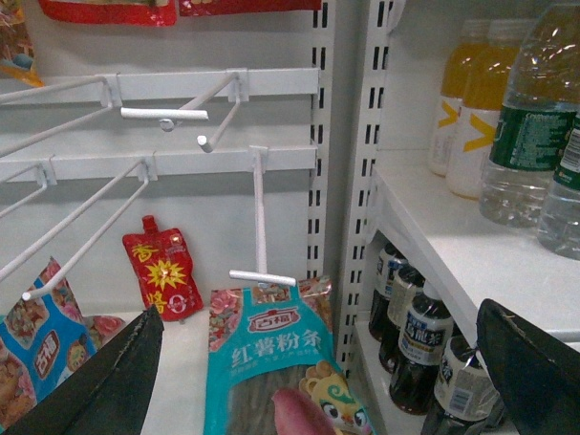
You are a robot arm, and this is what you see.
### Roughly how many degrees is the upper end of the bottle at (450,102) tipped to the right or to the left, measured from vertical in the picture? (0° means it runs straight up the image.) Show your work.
Ends: upper (471,19); lower (432,174)
Result: right by 14 deg

